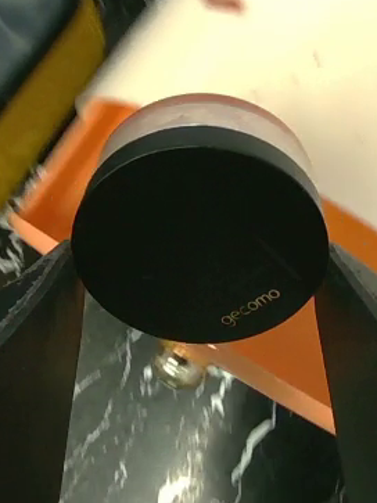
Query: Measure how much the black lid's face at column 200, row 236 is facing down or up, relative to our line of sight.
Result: down by 35 degrees
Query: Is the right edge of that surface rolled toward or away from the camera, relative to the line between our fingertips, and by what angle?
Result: toward the camera by 2 degrees
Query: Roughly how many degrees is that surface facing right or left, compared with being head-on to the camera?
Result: left by 4 degrees
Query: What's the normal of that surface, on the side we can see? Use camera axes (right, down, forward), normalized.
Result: x=-0.08, y=0.60, z=-0.80
